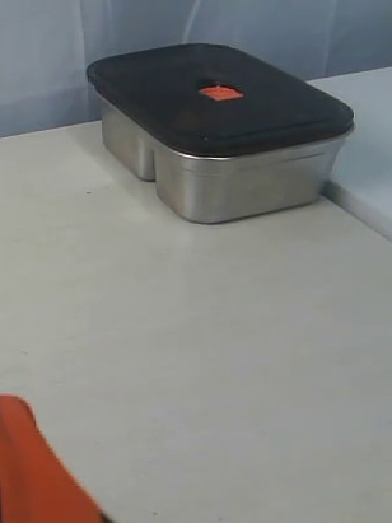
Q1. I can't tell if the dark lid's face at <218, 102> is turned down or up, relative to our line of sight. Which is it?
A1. up

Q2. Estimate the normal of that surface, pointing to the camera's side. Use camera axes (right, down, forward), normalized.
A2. [0.07, -0.82, -0.56]

